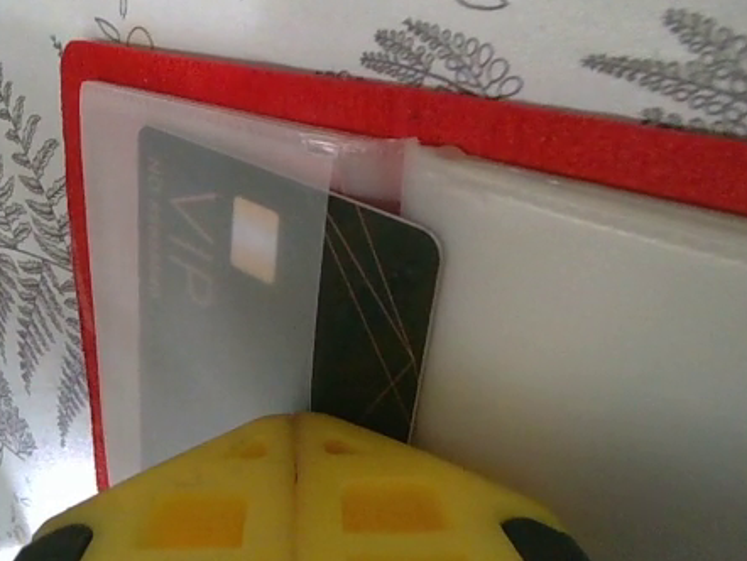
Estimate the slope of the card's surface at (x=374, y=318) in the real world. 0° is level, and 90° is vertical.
2°.
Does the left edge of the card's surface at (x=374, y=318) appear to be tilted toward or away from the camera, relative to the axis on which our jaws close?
Away from the camera.
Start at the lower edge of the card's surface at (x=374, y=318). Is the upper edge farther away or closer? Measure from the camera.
Closer.
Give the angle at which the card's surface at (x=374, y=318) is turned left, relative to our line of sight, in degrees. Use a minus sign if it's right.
36
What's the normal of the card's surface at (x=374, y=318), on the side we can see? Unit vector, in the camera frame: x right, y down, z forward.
x=-0.54, y=0.33, z=-0.77
